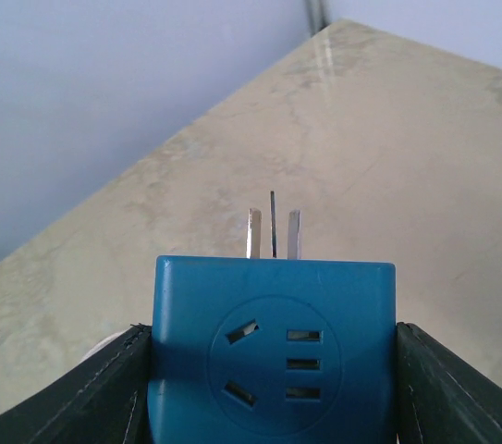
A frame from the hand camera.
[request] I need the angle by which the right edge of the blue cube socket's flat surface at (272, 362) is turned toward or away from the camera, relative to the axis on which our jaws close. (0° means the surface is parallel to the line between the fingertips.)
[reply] 2° away from the camera.
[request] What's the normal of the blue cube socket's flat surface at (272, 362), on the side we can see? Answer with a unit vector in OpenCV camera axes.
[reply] (-0.04, -0.13, -0.99)
